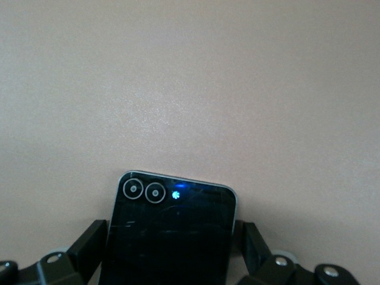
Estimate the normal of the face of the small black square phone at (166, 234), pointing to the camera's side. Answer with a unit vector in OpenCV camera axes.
x=0.02, y=-0.13, z=-0.99

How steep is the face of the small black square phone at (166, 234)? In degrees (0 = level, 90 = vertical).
2 degrees

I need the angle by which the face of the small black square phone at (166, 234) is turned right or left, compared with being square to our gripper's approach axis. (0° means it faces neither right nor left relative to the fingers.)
1 degree right

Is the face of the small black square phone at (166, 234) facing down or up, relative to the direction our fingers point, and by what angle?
14 degrees up

